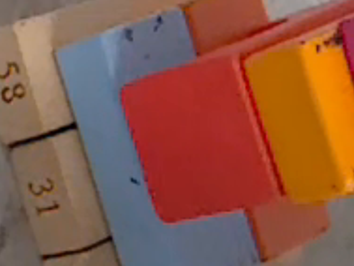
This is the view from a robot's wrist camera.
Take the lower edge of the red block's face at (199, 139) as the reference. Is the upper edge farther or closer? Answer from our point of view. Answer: Closer.
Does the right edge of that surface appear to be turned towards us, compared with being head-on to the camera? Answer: Yes.
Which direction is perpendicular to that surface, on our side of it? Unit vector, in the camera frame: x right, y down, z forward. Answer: [-0.57, 0.26, -0.78]
